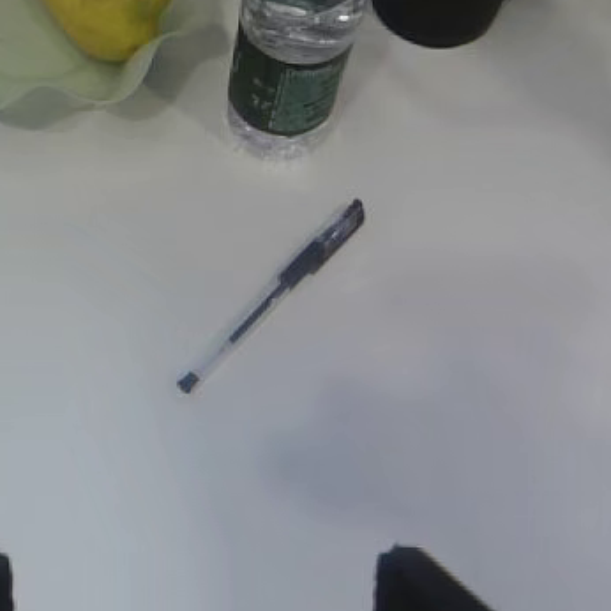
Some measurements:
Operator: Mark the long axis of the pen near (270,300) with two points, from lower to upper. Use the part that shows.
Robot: (183,391) and (363,204)
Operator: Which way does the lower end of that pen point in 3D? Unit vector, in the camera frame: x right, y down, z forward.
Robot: (-0.63, 0.67, -0.40)
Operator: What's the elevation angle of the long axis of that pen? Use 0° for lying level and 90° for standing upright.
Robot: 3 degrees.
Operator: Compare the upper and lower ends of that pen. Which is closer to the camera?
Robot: The lower end.
